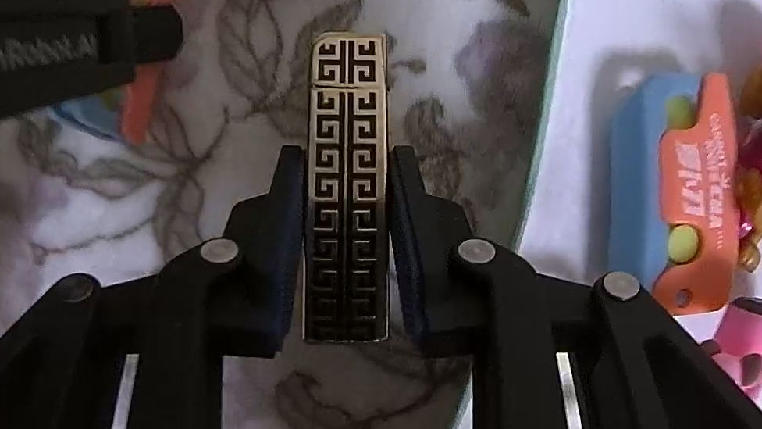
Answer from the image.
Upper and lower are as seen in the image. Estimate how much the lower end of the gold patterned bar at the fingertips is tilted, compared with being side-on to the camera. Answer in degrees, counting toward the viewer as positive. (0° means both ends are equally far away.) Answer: 6
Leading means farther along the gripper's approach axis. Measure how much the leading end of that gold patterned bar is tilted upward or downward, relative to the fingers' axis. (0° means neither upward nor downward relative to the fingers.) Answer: up by 52°
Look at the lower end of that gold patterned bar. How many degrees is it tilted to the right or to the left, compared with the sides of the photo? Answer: 0°
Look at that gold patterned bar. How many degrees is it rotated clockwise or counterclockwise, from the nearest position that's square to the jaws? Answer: 0°
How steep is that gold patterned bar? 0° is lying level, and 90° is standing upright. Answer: 3°
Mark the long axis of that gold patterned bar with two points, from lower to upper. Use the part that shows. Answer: 347,342 and 346,33
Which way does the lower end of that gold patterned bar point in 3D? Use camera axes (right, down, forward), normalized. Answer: (0.02, 1.00, -0.03)
